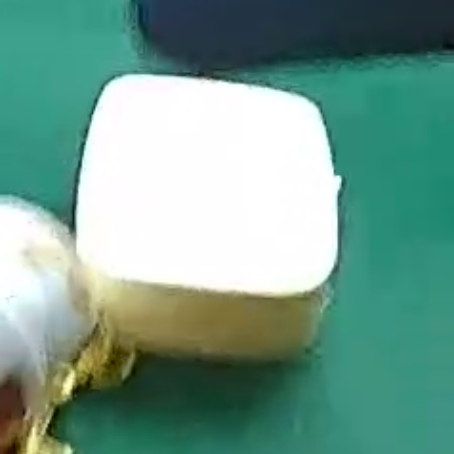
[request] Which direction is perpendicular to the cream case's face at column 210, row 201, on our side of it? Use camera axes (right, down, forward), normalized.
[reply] (0.11, -0.76, -0.63)
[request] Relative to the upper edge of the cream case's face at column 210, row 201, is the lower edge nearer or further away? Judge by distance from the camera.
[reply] Nearer
